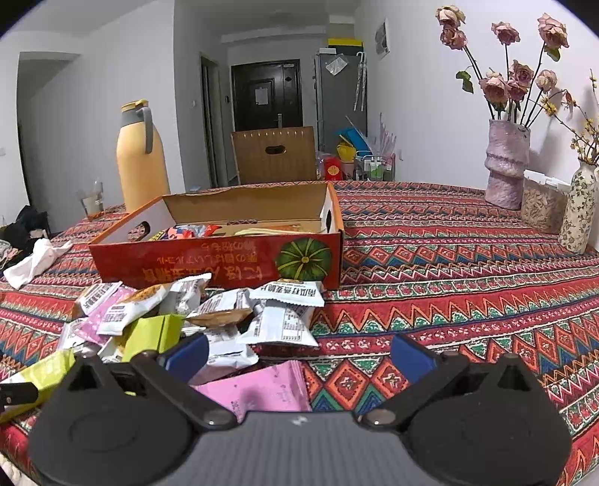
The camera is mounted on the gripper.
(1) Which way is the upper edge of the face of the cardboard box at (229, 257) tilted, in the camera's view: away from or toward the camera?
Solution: Toward
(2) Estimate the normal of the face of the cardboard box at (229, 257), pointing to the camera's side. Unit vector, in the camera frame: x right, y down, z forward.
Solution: (-0.04, 0.46, -0.89)
